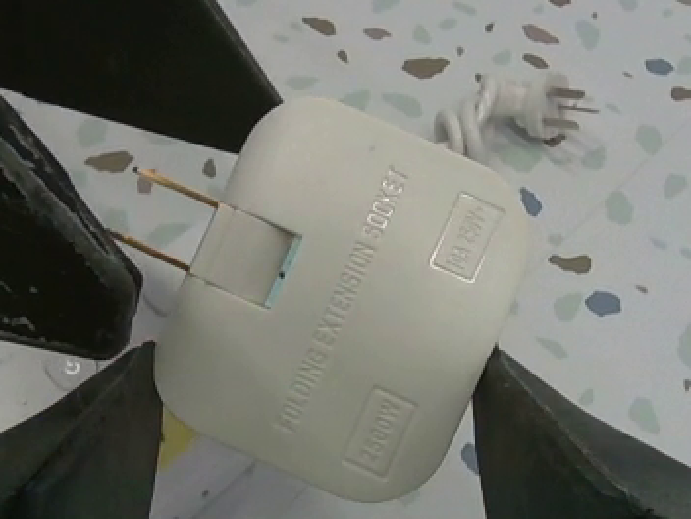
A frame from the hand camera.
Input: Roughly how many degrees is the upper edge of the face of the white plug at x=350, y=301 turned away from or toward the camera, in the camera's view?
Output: 2 degrees away.
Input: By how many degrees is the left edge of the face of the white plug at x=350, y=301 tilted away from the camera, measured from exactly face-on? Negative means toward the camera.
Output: 0
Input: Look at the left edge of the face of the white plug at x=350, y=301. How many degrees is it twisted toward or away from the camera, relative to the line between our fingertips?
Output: 1 degree away.
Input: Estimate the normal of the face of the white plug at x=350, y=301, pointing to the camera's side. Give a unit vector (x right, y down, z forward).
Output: (0.00, -0.08, -1.00)
